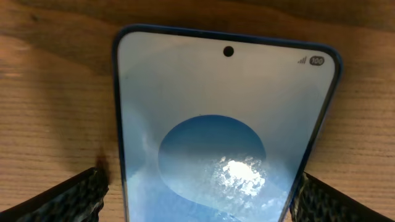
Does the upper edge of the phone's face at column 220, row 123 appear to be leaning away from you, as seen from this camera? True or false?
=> false
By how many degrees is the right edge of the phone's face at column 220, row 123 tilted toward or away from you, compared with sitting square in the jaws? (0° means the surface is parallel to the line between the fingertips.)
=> 0 degrees
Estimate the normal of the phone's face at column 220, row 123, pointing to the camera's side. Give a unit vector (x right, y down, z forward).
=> [0.00, 0.36, -0.93]
